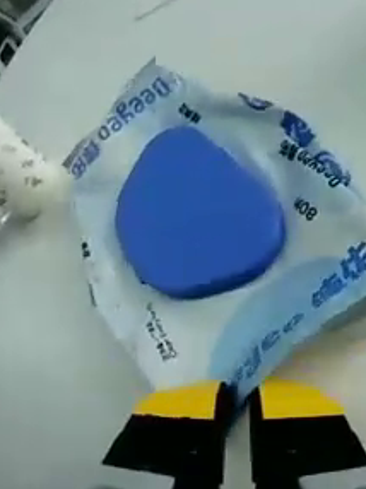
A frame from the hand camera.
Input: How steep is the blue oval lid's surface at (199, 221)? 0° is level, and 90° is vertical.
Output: 4°.
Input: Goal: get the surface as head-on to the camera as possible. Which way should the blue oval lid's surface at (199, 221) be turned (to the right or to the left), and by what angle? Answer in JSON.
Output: {"turn": "right", "degrees": 31}
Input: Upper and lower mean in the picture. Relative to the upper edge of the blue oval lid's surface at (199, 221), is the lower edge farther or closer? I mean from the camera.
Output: Closer.
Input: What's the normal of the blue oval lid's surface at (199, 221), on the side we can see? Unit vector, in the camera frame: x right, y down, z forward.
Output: x=-0.50, y=-0.39, z=-0.77
